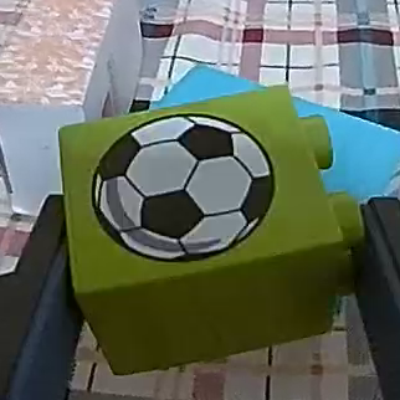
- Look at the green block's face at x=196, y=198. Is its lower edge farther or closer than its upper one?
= closer
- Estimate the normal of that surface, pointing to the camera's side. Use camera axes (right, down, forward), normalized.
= (-0.09, -0.55, -0.83)
